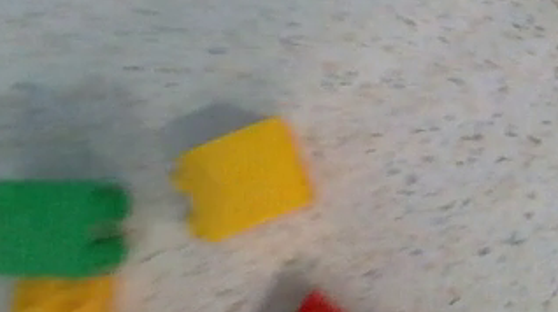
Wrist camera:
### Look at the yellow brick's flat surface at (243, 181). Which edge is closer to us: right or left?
The right edge

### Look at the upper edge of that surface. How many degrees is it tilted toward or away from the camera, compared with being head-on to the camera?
1° away from the camera

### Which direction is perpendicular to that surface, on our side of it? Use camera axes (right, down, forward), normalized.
x=-0.12, y=-0.05, z=-0.99

